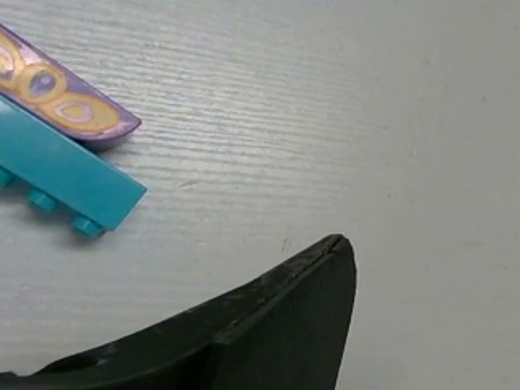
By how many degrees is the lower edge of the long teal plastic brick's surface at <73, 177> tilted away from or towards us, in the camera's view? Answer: towards us by 4°
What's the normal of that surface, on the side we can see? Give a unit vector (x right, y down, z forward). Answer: [0.26, -0.05, -0.97]
